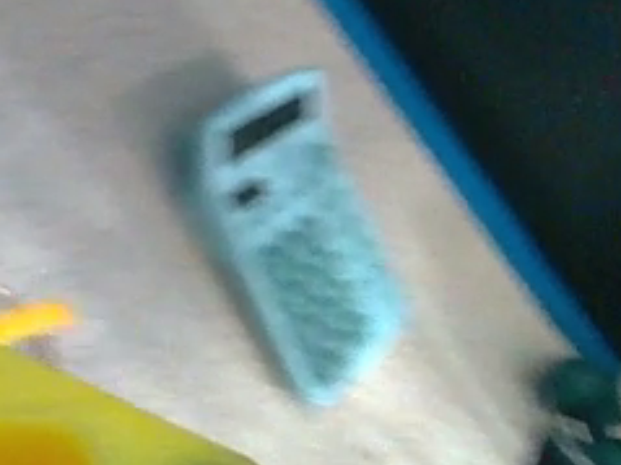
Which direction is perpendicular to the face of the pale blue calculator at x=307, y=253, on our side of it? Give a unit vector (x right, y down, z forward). [0.82, -0.21, -0.54]
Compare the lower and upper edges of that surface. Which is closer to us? lower
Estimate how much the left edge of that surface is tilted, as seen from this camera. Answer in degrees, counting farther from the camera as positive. -56
